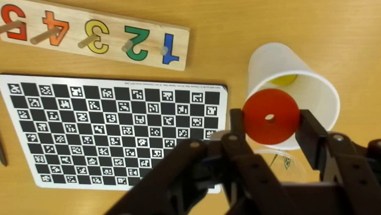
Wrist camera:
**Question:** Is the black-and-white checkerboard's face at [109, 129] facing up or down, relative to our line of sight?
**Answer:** Down.

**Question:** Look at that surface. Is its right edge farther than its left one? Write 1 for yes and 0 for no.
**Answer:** 0

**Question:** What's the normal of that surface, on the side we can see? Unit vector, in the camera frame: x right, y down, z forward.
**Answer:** (-0.11, 0.51, -0.86)

